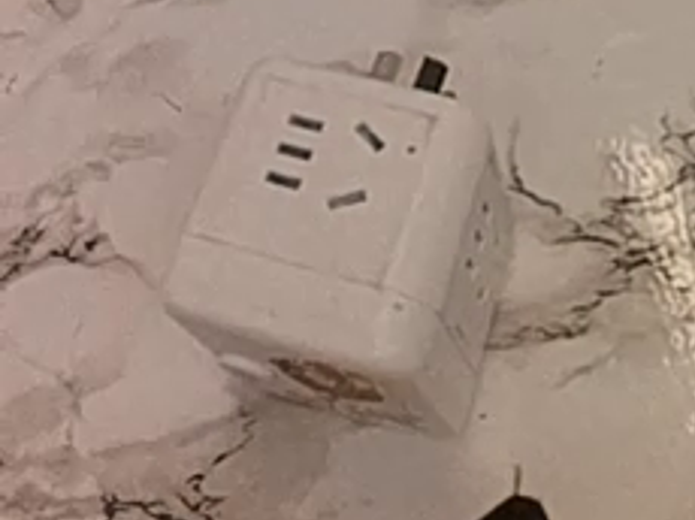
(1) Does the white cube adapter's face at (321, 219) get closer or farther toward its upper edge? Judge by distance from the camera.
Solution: Farther
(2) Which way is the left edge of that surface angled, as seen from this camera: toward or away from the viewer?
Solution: Away
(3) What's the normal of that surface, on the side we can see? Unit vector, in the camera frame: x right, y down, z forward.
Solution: x=-0.27, y=-0.34, z=-0.90
